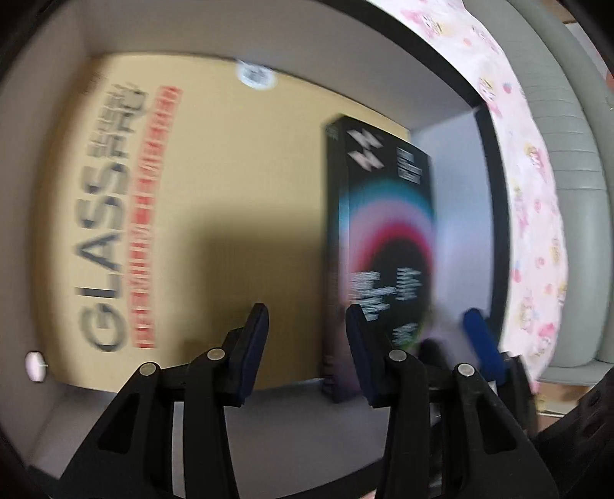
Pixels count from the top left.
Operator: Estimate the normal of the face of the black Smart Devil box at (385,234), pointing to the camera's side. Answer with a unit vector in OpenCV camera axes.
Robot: x=0.45, y=-0.01, z=-0.89
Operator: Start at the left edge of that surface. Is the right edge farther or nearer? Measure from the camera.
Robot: farther
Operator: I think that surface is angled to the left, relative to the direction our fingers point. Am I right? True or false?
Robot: false
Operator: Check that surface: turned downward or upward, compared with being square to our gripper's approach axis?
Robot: upward
